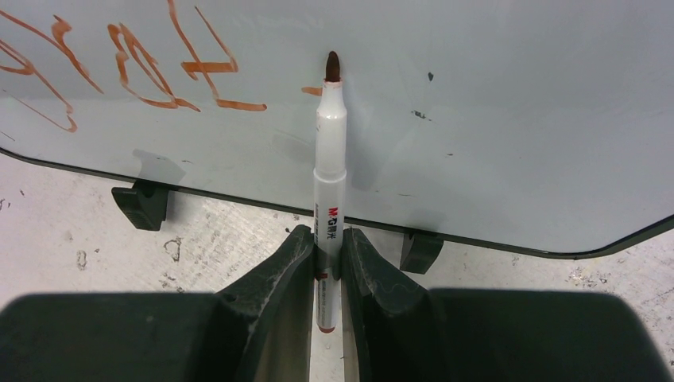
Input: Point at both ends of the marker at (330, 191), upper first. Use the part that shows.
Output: (333, 52) and (327, 332)
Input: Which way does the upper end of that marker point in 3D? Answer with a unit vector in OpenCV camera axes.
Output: x=0.03, y=-0.79, z=-0.61
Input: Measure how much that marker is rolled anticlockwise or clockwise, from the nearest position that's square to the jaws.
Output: clockwise by 1 degree
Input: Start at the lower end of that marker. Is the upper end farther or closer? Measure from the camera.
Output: closer
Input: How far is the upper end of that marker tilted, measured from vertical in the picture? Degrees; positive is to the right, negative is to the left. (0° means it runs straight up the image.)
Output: 1
